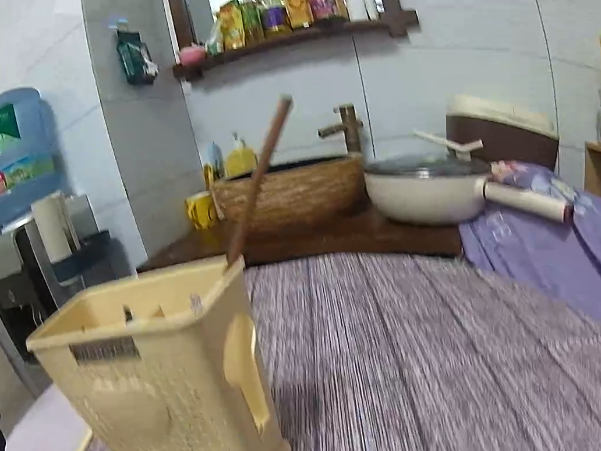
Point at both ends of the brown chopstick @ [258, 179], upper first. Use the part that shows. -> [288, 95] and [231, 265]
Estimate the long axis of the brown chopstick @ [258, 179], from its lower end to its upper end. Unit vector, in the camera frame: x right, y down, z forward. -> [0.30, -0.95, 0.04]
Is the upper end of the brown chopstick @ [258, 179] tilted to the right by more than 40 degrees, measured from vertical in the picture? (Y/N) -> N
